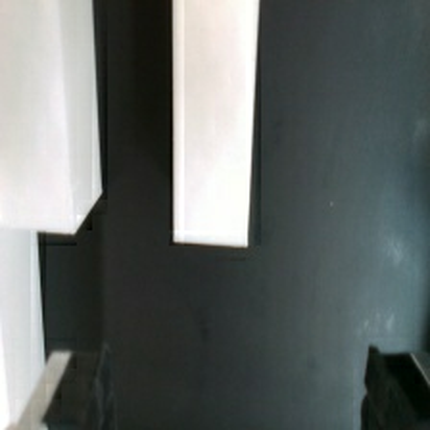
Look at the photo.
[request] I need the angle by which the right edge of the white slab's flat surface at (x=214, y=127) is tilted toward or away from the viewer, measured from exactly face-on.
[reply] toward the viewer by 2°
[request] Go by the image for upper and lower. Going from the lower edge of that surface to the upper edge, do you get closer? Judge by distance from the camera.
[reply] yep
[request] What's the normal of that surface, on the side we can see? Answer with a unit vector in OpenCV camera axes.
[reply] [-0.03, 0.32, -0.95]
